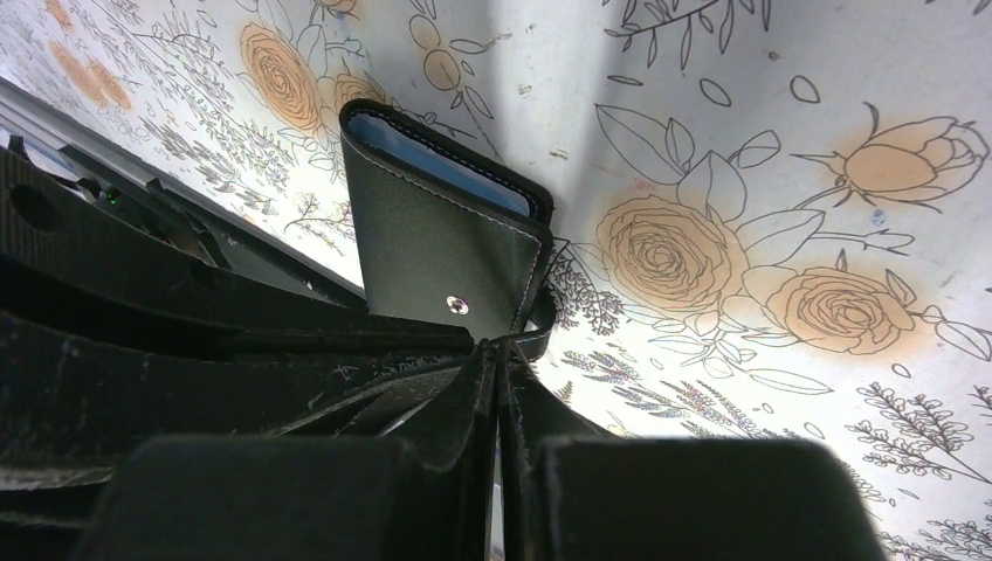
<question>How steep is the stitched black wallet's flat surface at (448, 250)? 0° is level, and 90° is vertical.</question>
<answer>4 degrees</answer>
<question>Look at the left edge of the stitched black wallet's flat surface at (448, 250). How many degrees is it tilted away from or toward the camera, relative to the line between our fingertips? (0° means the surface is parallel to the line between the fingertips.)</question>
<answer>29 degrees away</answer>
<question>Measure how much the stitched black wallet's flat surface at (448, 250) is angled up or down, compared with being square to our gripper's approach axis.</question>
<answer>1 degree up</answer>
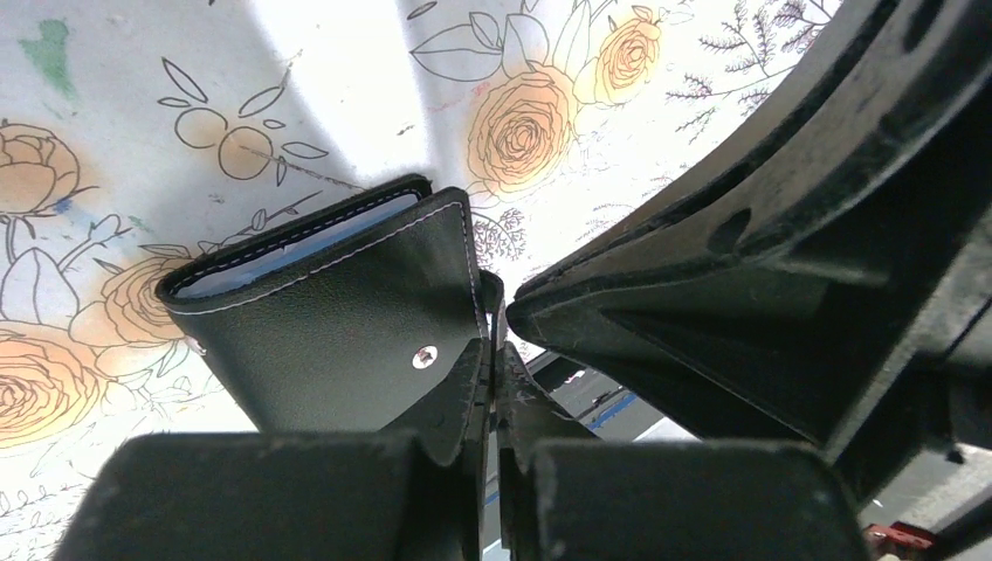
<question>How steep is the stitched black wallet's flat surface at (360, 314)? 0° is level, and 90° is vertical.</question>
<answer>6 degrees</answer>
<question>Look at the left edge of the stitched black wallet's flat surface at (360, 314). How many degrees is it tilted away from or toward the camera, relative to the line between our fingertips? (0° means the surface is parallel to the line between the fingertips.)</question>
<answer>36 degrees toward</answer>
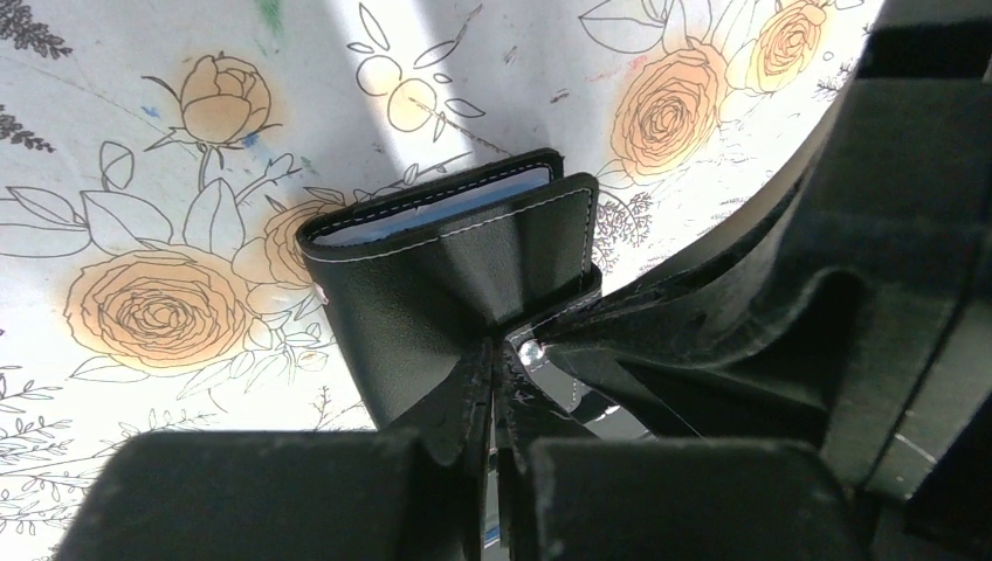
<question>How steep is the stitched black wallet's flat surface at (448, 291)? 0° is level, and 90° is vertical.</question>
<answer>1 degree</answer>
